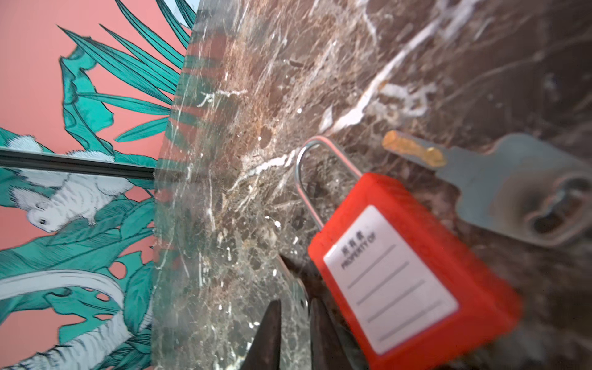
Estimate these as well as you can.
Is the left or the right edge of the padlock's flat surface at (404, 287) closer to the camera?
The right edge

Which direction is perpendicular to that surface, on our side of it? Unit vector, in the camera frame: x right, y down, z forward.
x=-0.75, y=-0.10, z=-0.65

